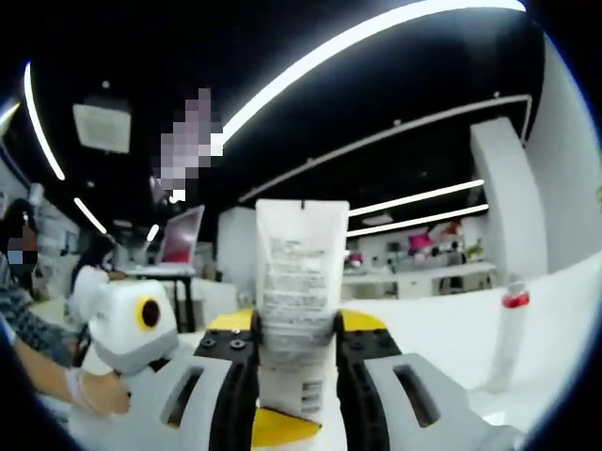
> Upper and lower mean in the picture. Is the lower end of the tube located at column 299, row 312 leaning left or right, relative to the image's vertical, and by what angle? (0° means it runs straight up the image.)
left by 3°
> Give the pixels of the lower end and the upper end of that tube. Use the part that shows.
column 293, row 422 and column 304, row 200
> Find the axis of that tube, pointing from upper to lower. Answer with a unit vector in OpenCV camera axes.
(-0.04, 1.00, -0.03)
